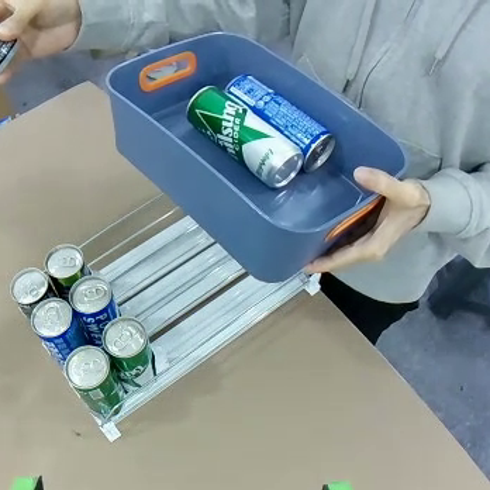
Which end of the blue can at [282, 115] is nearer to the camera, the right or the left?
The right end.
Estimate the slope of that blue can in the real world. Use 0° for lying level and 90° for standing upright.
2°.
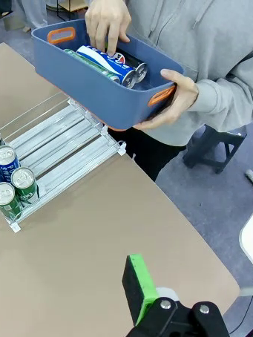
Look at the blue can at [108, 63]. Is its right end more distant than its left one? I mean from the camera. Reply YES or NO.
NO
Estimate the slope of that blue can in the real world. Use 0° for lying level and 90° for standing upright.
3°.
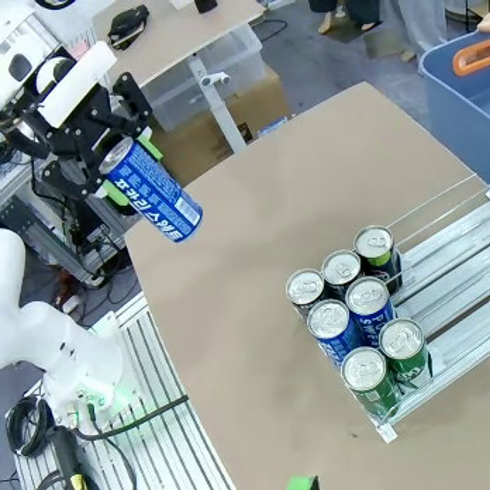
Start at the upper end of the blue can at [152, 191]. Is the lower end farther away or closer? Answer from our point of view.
Farther away.
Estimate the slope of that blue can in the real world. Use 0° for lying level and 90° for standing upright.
75°.
